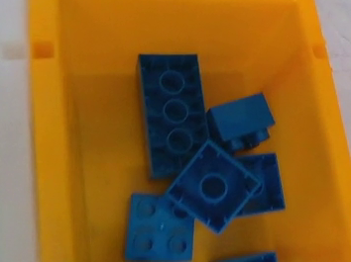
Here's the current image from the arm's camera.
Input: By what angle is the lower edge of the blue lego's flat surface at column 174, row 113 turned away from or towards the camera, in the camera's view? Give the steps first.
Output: Normal (right, down, forward): (0.12, -0.27, -0.95)
Result: 19° towards
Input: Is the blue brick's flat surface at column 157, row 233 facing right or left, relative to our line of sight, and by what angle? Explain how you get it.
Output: Normal (right, down, forward): (0.16, -0.19, -0.97)
Result: 6° right
